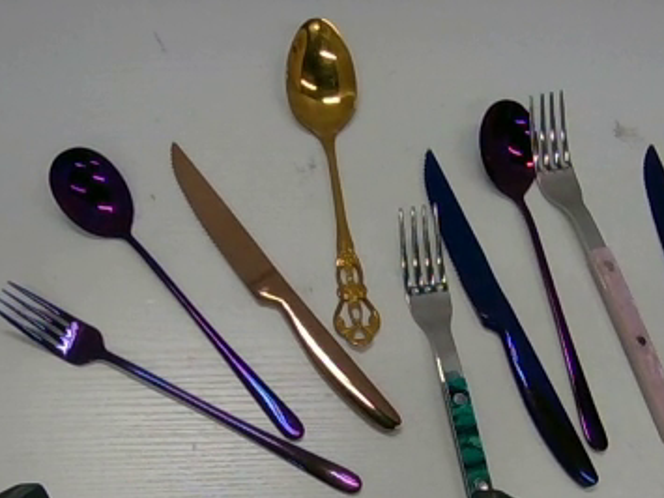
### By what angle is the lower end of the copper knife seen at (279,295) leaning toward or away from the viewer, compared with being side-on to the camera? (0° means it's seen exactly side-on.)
24° toward

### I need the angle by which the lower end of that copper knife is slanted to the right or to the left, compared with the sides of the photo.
39° right

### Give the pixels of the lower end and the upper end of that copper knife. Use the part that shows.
(389,431) and (163,151)

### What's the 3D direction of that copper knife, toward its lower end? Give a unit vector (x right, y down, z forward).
x=0.61, y=0.69, z=-0.39

